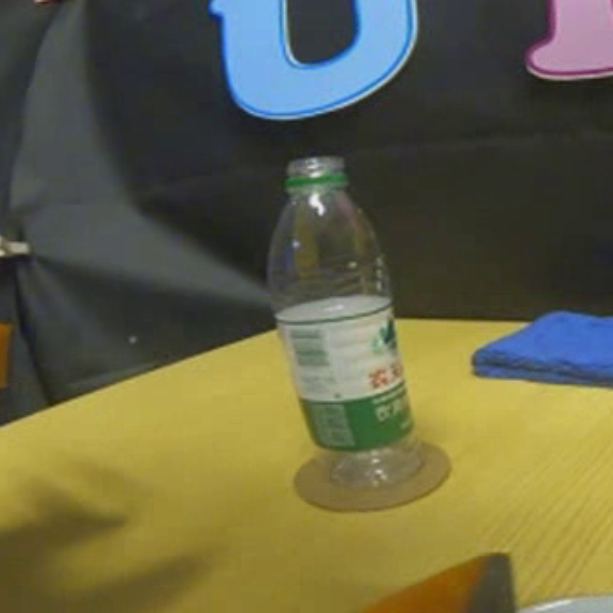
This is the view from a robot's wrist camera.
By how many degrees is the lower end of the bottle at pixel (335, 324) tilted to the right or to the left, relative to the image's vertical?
11° to the right
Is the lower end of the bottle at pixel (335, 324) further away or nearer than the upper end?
Further away
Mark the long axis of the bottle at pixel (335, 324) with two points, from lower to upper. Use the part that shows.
(376, 488) and (312, 157)
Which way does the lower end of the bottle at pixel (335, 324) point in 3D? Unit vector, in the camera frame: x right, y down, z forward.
[0.18, 0.98, 0.11]
